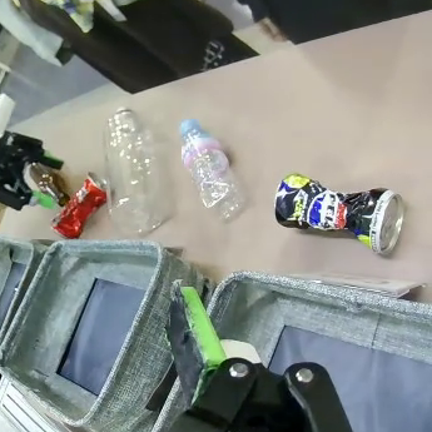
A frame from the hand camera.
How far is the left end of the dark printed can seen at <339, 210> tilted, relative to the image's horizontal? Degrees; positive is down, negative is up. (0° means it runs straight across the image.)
-11
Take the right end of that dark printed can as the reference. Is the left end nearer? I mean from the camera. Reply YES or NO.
NO
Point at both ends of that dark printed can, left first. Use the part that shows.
<275, 198> and <402, 223>
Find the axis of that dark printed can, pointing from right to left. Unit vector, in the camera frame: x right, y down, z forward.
[-0.67, -0.17, 0.73]
